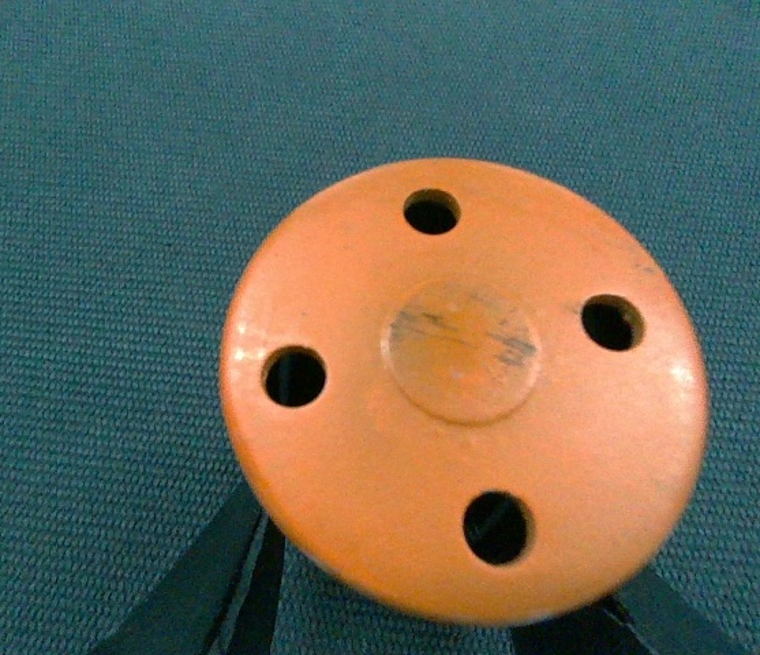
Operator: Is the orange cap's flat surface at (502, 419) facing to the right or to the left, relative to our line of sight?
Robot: Right.
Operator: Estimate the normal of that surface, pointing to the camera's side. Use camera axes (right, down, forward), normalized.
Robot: x=0.09, y=-0.23, z=-0.97
